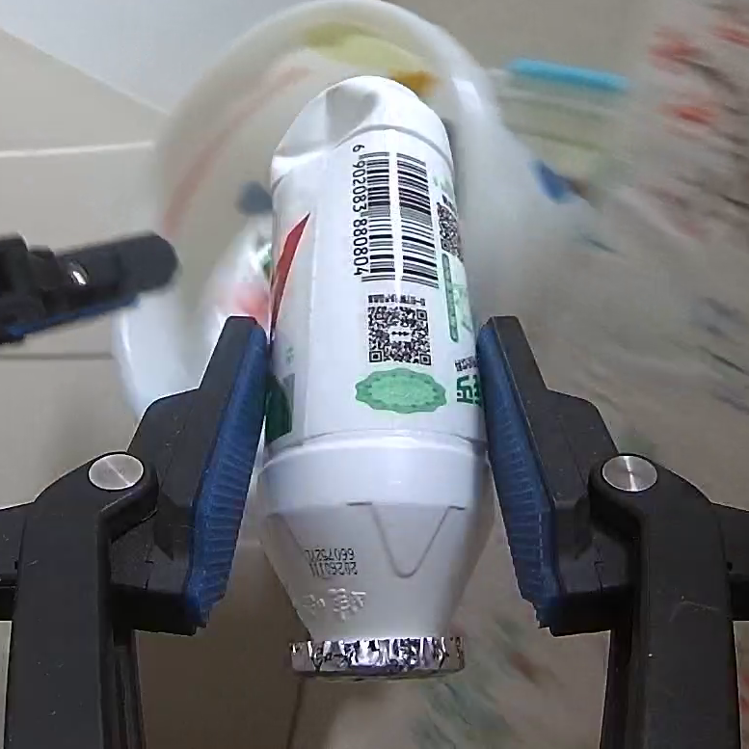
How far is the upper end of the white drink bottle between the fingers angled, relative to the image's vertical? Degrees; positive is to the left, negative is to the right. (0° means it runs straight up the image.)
2

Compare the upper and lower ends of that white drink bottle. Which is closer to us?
lower

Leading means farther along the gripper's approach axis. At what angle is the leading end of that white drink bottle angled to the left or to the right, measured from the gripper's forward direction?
3° left

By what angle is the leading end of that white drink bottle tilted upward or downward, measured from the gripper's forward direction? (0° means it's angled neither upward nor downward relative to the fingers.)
32° up

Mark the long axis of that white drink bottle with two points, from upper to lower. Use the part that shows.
355,77 and 381,677

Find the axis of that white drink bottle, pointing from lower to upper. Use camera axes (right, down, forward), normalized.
x=-0.04, y=-0.93, z=0.37

